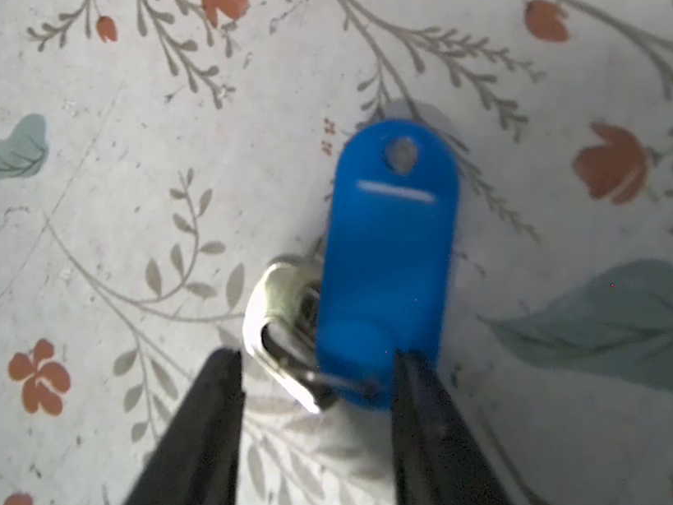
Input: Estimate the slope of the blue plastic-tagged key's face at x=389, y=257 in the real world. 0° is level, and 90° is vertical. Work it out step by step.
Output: Normal (right, down, forward): x=-0.21, y=0.23, z=-0.95
Up: x=-0.29, y=0.25, z=-0.92
Result: 5 deg.
